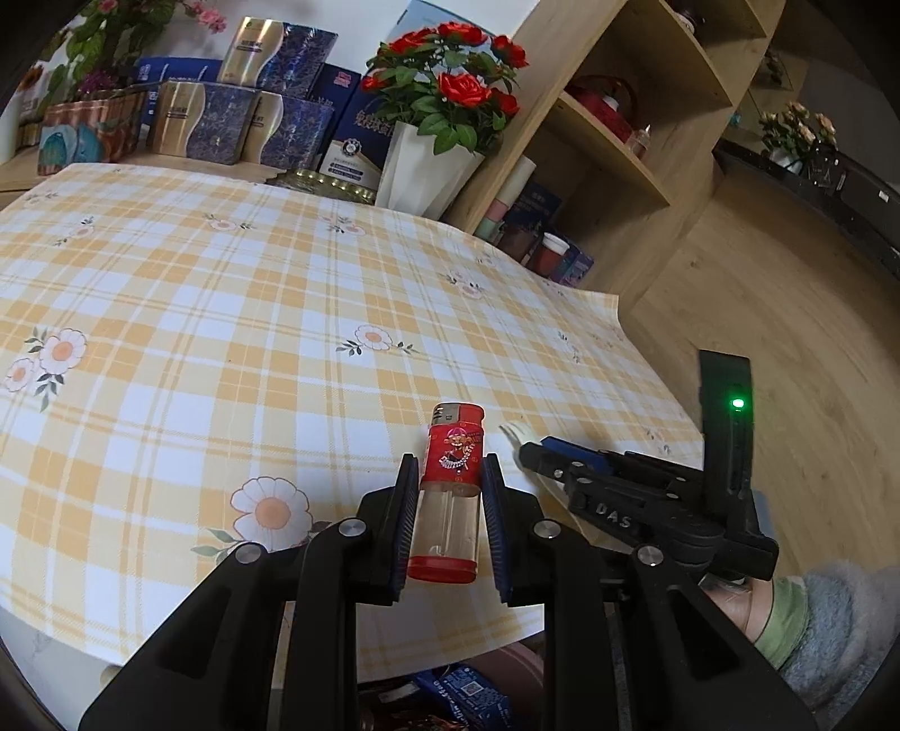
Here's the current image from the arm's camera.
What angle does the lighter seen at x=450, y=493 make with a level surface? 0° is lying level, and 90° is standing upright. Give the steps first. Ends: upper x=459, y=402; lower x=441, y=584
Axis, lower to upper (right, down, forward): [0.08, -0.61, 0.79]
Up: [0.47, -0.70, -0.53]
Result: 3 deg.
